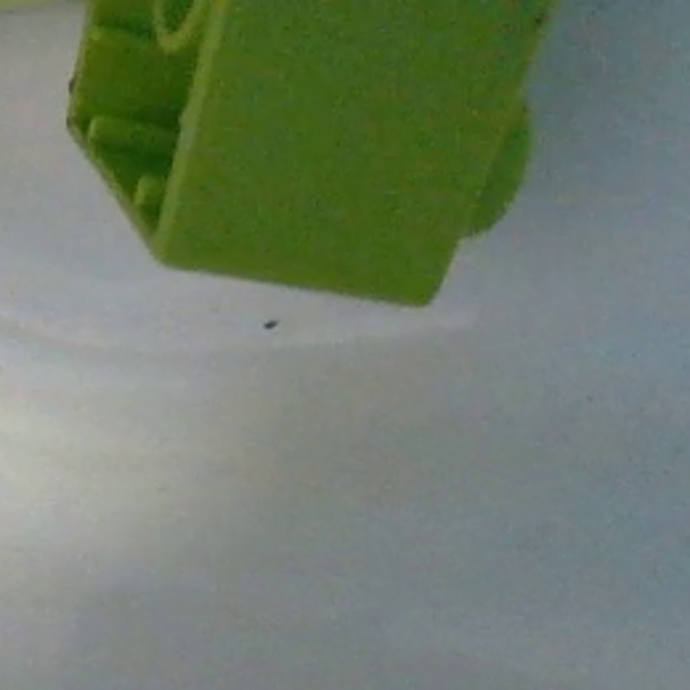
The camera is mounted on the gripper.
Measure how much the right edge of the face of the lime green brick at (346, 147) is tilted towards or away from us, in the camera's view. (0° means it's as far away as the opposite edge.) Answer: Away by 19 degrees
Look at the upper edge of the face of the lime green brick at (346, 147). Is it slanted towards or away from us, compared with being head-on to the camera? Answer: Towards
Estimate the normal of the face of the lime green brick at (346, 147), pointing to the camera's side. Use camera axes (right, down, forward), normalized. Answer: (0.32, 0.38, -0.87)
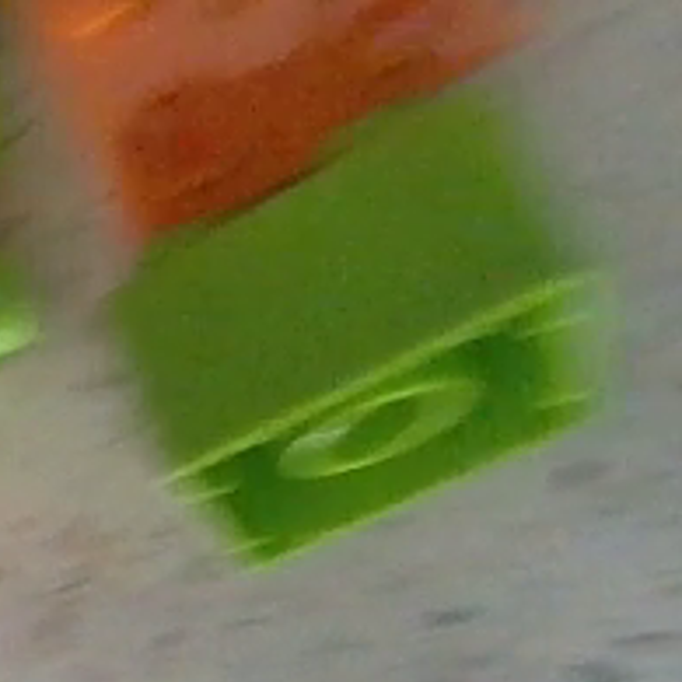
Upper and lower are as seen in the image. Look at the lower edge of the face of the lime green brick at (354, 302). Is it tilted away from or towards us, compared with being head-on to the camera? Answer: Towards
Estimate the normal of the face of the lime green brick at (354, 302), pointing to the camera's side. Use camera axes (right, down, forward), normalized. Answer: (-0.12, -0.40, -0.91)
